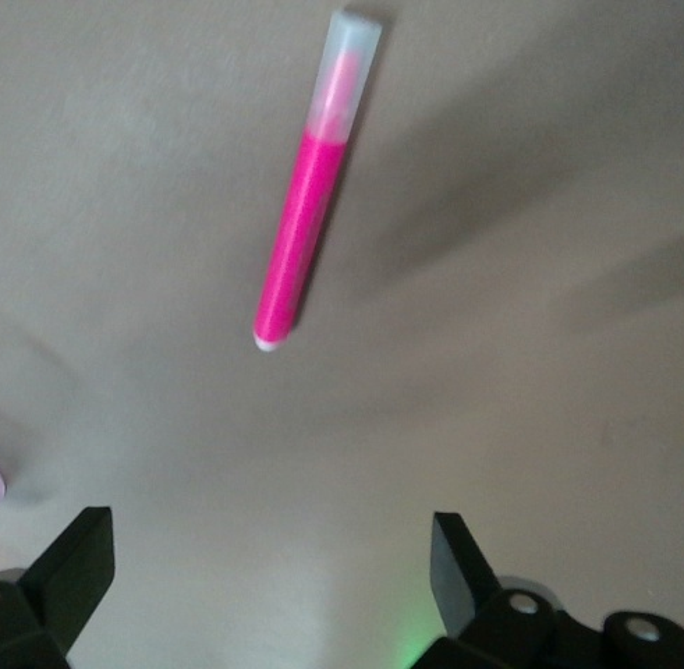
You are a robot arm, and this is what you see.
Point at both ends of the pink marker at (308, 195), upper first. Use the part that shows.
(361, 16) and (263, 350)
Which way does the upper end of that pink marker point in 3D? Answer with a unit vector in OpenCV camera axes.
(0.30, -0.74, -0.60)
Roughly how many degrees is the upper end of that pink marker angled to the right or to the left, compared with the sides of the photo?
to the right by 16 deg
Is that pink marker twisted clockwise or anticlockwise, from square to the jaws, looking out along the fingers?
clockwise
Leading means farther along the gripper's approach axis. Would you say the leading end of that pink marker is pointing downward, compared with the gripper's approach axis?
yes
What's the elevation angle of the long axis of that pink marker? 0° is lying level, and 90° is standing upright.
2 deg
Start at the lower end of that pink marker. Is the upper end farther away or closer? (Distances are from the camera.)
closer
